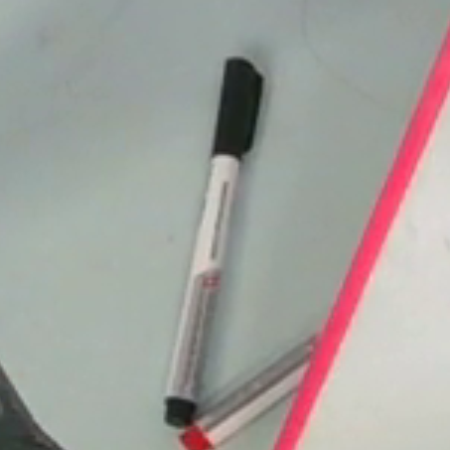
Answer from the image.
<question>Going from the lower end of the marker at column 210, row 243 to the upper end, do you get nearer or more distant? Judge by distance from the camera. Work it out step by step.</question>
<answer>Ends: upper column 249, row 59; lower column 172, row 425
Axis, lower to upper (right, down, forward): x=0.18, y=-0.88, z=0.44
Result: more distant</answer>
